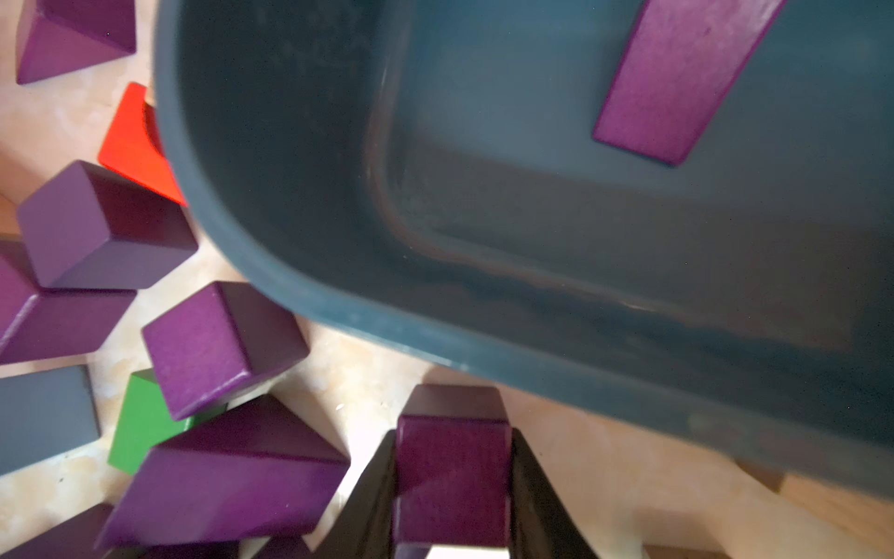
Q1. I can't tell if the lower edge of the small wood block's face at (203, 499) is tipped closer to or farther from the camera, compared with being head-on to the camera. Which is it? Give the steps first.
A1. Normal (right, down, forward): (0.56, 0.20, -0.80)
Result: farther from the camera

